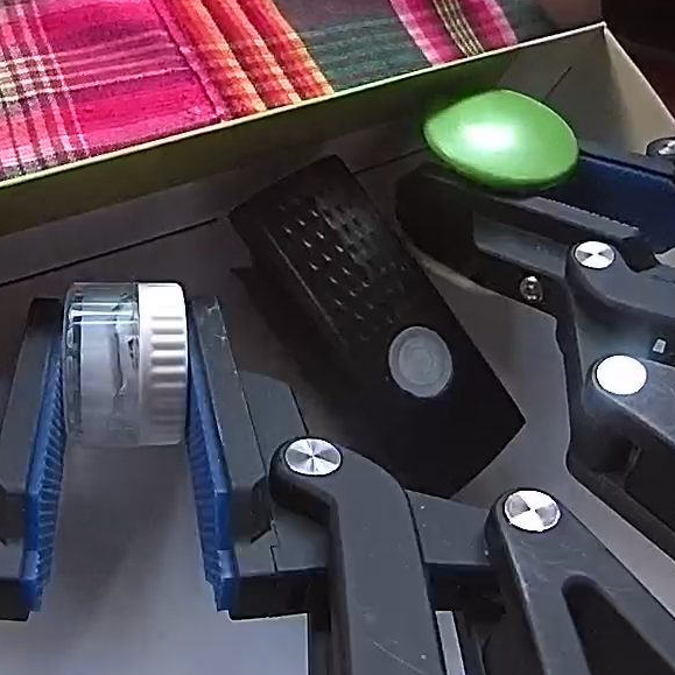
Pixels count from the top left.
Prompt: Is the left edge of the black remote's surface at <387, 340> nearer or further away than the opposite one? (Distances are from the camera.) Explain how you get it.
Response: Normal (right, down, forward): x=0.40, y=-0.29, z=-0.87
Result: nearer

